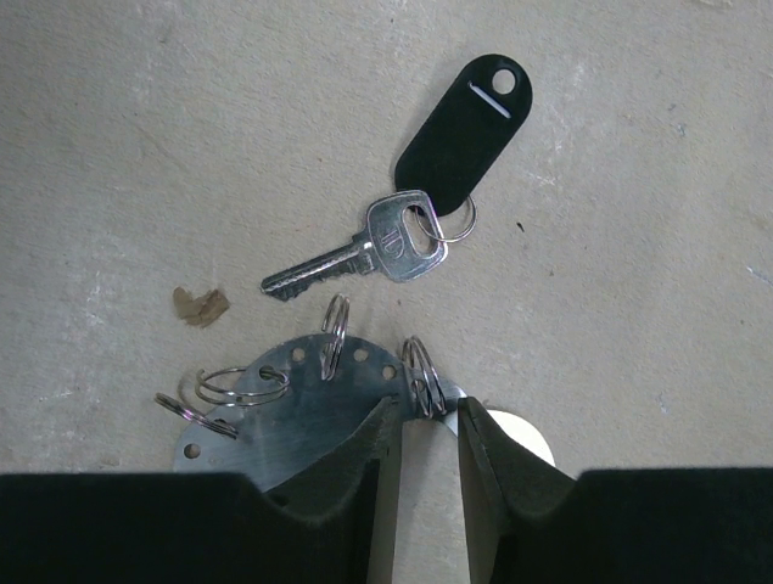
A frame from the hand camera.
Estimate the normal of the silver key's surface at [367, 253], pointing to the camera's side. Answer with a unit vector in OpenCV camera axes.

[0.13, 0.20, -0.97]

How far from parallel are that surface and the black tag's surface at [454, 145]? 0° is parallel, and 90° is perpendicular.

9°.

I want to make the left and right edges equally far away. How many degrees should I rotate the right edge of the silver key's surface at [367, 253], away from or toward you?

Turn it toward me by 5°.

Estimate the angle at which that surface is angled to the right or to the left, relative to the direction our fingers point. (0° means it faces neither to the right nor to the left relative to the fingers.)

Right by 15°.

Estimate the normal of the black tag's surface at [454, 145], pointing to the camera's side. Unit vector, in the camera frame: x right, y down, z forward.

[-0.01, 0.28, -0.96]

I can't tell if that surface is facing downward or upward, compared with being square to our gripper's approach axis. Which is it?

Up.

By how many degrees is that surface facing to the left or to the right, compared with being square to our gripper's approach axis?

Right by 5°.

